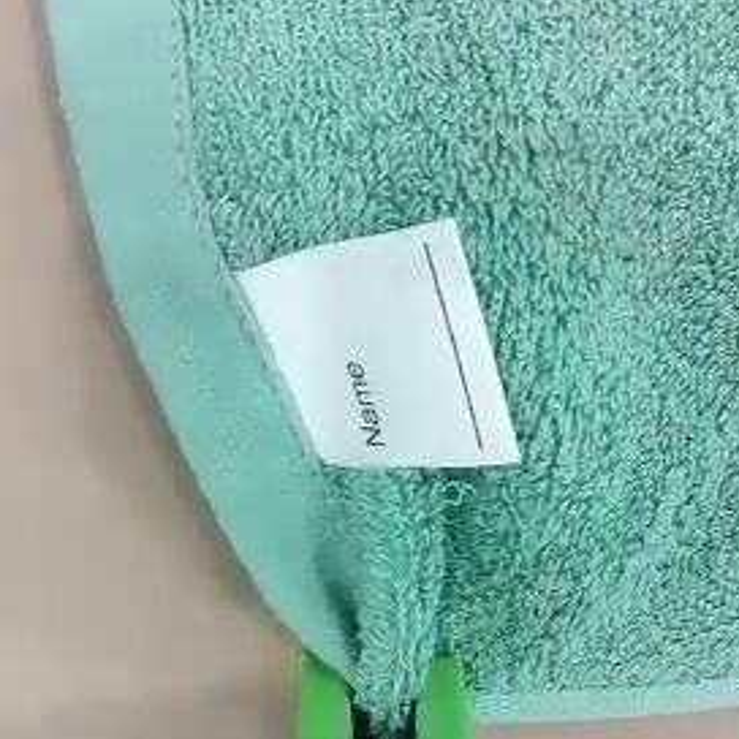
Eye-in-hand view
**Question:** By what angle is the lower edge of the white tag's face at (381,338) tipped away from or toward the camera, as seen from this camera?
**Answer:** away from the camera by 8°

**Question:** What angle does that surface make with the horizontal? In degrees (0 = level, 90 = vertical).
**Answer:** 11°

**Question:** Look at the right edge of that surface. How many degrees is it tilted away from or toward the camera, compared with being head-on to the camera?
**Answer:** toward the camera by 4°

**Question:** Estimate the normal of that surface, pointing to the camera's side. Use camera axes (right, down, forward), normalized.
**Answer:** x=-0.07, y=0.18, z=-0.98

